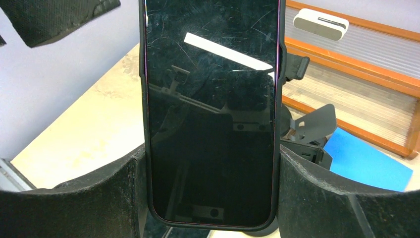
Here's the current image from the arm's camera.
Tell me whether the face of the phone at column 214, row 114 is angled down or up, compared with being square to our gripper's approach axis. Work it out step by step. Normal (right, down, forward): [-0.11, 0.13, -0.99]
Fingers: [0.01, -0.77, 0.64]
Result: Up
